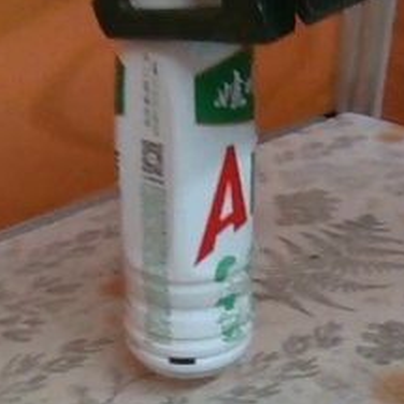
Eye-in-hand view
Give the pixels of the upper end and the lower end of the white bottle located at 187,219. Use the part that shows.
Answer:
185,40 and 188,378
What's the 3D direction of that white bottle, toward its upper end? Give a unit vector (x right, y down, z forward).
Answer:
(0.00, -0.89, -0.45)
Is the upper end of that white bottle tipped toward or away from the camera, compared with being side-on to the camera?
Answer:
Toward the camera.
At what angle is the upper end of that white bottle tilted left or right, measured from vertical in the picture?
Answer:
Left by 1°.
